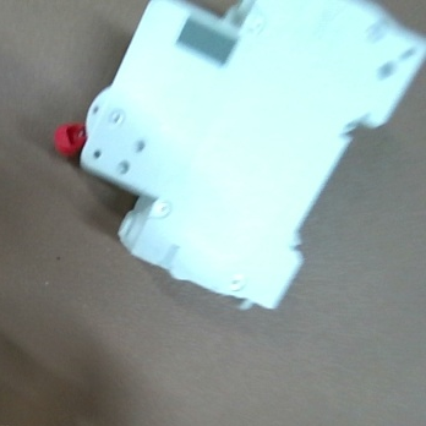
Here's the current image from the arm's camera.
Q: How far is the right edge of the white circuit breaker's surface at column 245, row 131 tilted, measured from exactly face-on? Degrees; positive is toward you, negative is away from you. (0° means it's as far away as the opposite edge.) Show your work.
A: Normal (right, down, forward): (0.27, 0.06, -0.96)
Result: -19
